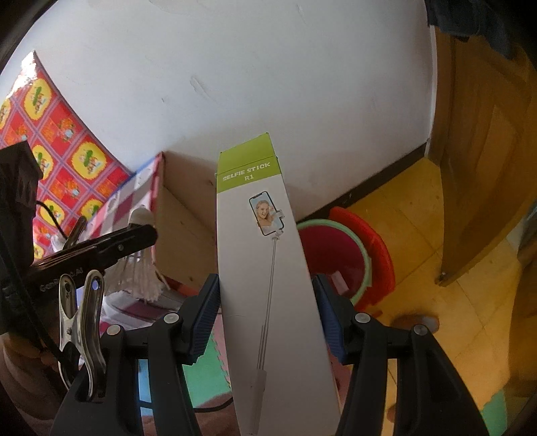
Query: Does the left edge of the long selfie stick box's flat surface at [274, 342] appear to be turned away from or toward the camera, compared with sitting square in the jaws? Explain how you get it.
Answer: Normal (right, down, forward): x=-0.24, y=-0.63, z=-0.74
Line between the fingertips: x=1.00, y=0.00, z=0.00
Result: away
